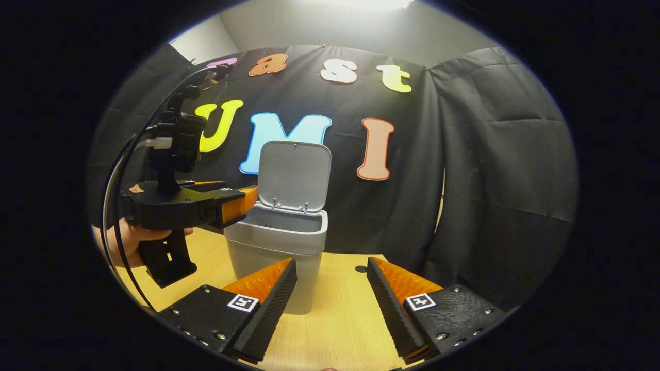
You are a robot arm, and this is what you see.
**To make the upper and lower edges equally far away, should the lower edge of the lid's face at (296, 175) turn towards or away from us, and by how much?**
Turn it 10 degrees towards us.

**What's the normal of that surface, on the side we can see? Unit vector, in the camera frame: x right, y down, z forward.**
[-0.05, 0.23, -0.97]

